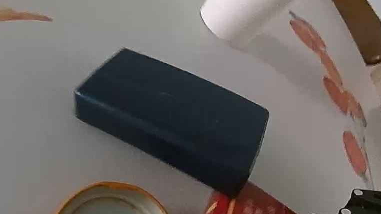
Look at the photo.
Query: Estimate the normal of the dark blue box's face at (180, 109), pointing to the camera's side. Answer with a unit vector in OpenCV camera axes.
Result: x=0.36, y=-0.63, z=-0.68
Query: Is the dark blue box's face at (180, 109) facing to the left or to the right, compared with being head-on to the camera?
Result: right
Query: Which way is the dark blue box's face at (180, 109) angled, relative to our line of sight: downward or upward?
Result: up
